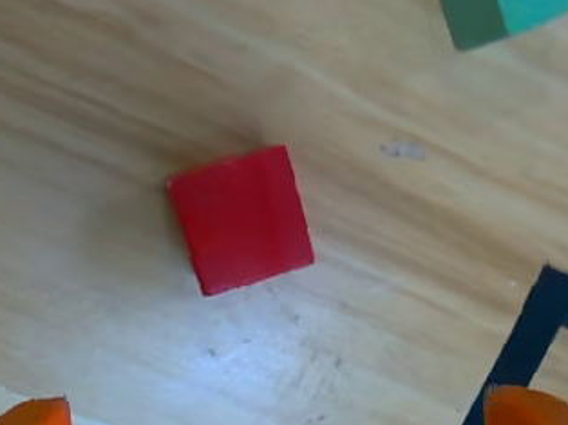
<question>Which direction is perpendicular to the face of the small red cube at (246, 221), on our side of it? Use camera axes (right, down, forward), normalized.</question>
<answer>[0.16, 0.06, -0.98]</answer>
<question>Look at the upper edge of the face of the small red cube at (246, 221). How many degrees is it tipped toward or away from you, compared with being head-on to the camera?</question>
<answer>4° toward</answer>
